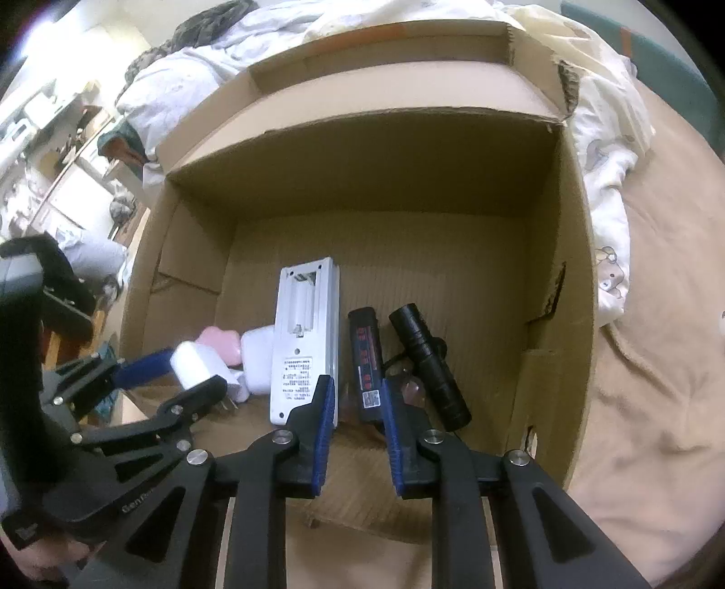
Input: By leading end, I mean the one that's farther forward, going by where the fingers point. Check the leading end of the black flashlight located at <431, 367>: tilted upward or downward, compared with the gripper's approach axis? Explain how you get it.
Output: Ends: upper <399, 308>; lower <461, 427>
Axis, lower to upper (right, down, forward): (-0.44, -0.85, 0.30)
Fingers: (-0.01, -0.19, 0.98)
Result: upward
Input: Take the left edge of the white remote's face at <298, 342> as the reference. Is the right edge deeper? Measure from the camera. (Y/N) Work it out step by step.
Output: Normal (right, down, forward): (-0.35, -0.39, -0.85)
Result: N
